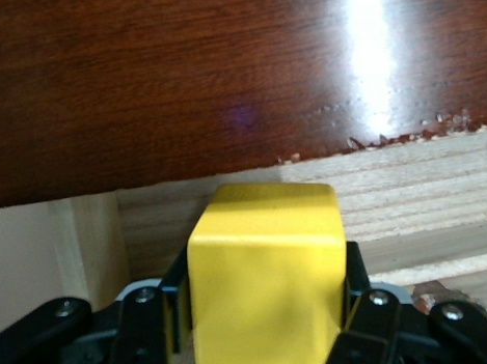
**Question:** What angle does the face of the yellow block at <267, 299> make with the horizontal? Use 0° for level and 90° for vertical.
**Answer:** 7 degrees

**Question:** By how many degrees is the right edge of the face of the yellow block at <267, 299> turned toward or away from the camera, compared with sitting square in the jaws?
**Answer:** Away from the camera by 1 degree

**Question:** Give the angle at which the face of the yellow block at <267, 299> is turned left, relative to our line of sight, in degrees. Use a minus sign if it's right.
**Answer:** 3

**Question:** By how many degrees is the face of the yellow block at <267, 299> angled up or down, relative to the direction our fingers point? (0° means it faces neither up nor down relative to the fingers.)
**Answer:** Down by 3 degrees

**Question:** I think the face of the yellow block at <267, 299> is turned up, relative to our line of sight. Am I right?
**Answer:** No

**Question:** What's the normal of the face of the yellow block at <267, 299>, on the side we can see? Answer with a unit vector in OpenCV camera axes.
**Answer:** x=-0.11, y=0.33, z=-0.94

